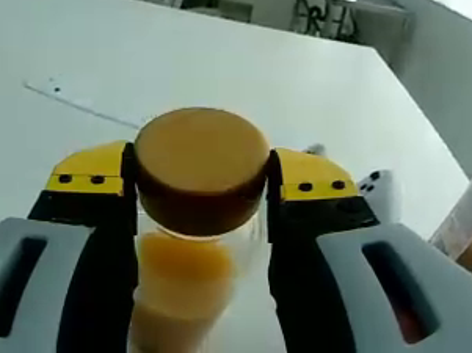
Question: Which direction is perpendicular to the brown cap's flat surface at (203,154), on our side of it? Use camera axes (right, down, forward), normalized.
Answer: [0.12, -0.48, -0.87]

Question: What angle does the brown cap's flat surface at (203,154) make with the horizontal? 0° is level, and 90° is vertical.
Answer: 17°

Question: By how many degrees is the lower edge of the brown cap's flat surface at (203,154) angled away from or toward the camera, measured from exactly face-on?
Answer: 33° toward

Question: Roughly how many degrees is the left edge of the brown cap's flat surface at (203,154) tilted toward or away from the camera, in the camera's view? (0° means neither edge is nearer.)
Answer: 4° toward

